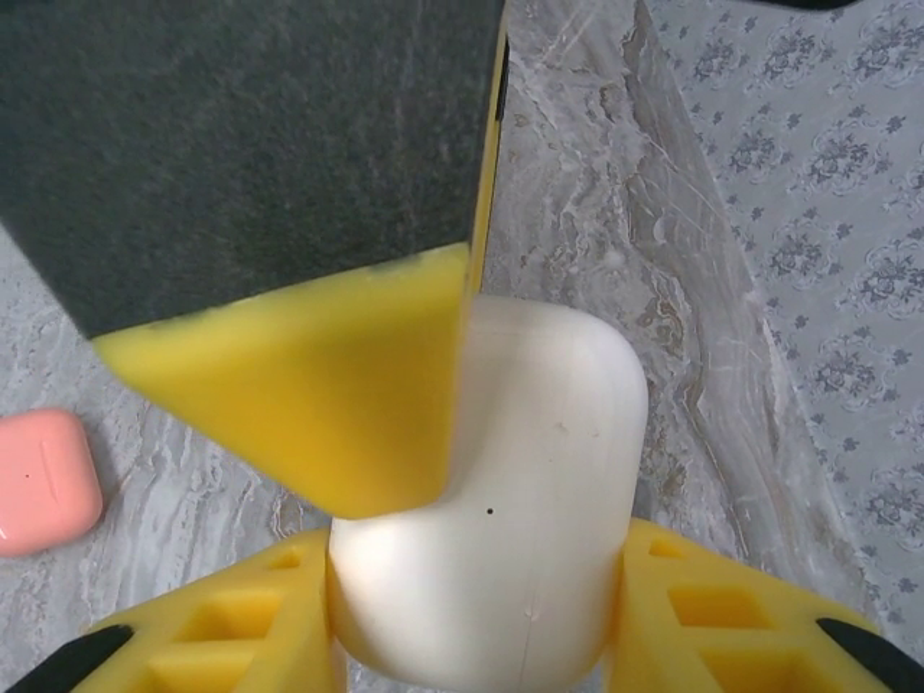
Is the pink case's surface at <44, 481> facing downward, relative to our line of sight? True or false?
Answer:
false
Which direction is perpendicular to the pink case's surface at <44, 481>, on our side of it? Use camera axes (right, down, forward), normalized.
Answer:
x=0.45, y=-0.34, z=-0.83
